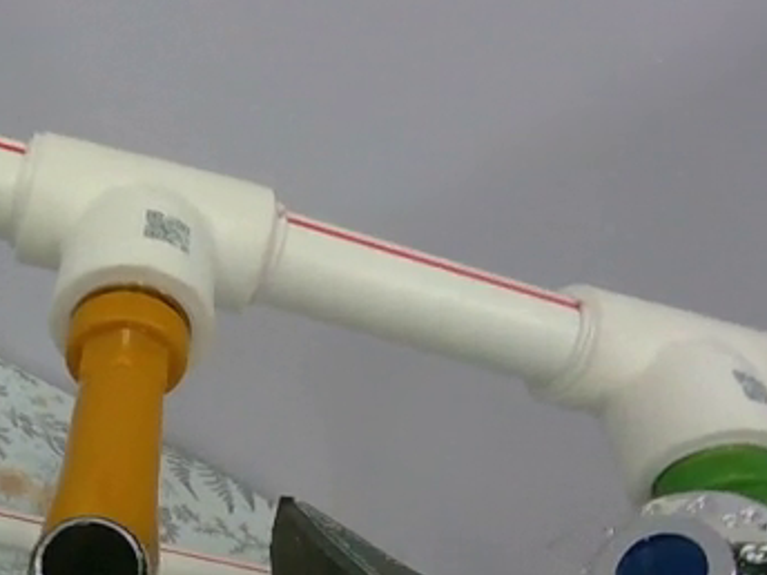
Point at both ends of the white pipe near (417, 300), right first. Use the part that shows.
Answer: (576, 349) and (272, 256)
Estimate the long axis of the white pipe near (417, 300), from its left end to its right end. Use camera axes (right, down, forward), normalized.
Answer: x=0.90, y=0.30, z=0.33
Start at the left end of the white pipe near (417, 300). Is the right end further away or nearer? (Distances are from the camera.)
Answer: further away
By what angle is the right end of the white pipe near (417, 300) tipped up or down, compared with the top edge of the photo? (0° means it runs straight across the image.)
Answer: 17° down
